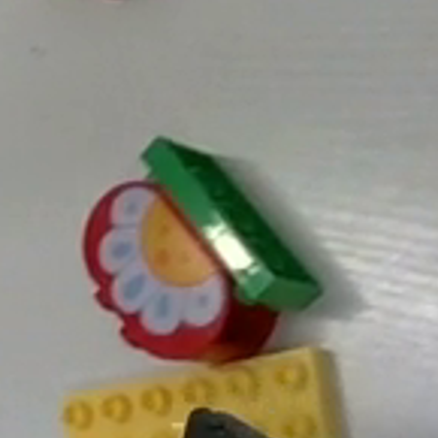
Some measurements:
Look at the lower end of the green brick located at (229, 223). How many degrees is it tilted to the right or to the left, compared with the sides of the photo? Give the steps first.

Ends: lower (301, 311); upper (158, 138)
Result: Right by 40°

